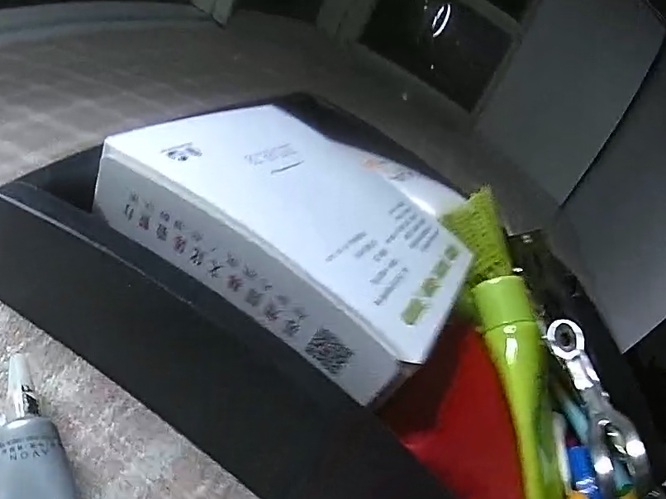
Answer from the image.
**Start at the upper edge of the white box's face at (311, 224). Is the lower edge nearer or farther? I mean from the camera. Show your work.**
Normal (right, down, forward): x=0.48, y=-0.74, z=-0.47
Result: nearer

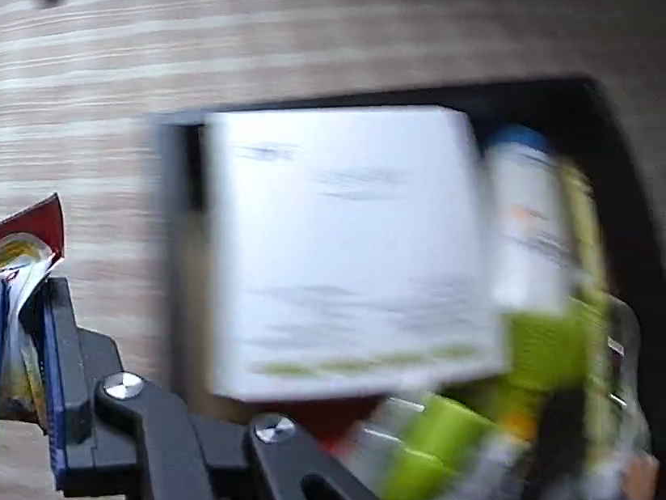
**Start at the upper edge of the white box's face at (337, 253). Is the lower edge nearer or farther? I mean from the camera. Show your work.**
Normal (right, down, forward): x=0.24, y=-0.36, z=-0.90
Result: nearer

